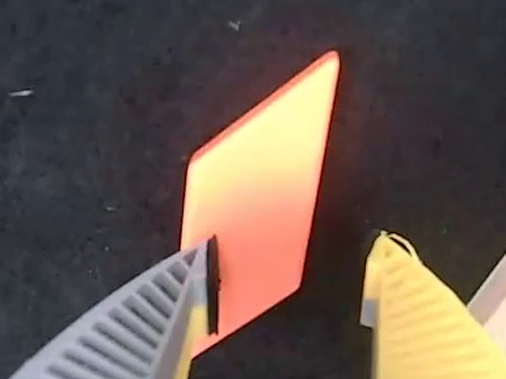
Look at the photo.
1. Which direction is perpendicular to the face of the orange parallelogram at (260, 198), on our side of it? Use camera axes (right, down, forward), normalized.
[0.07, 0.39, -0.92]
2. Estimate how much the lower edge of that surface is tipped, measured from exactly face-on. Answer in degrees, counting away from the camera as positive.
24
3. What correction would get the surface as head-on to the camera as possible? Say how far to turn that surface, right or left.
Turn it 5° left
